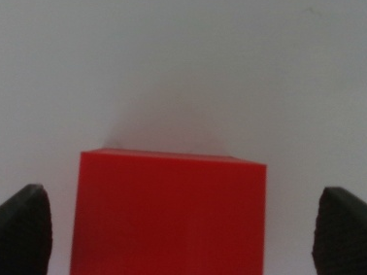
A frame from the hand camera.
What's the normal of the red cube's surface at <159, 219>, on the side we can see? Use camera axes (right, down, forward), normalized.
(0.12, 0.01, -0.99)
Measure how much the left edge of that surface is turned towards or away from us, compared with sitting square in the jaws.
4 degrees towards
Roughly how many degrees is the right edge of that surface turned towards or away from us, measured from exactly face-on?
4 degrees away
